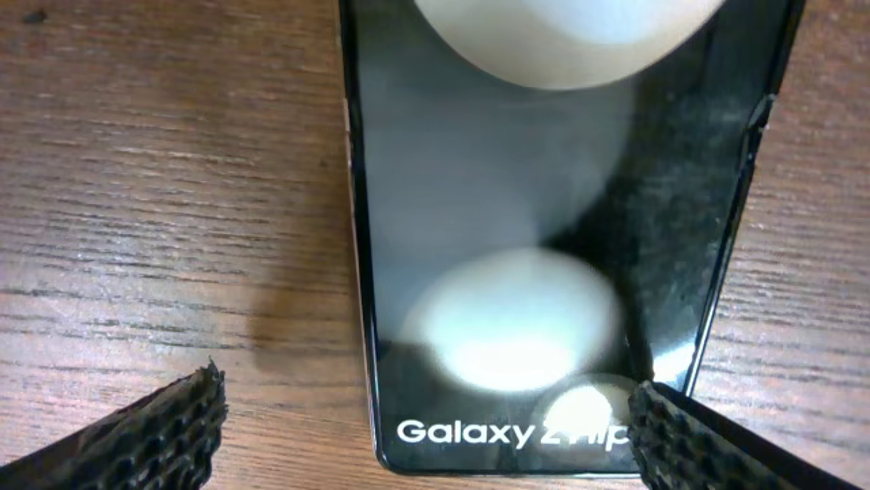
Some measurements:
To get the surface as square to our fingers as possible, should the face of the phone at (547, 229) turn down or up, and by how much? Turn it 5° down
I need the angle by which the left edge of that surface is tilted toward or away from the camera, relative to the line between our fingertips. 2° away
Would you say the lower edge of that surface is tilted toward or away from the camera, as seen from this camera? Away
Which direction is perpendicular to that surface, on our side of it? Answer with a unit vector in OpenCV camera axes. x=-0.04, y=0.36, z=-0.93
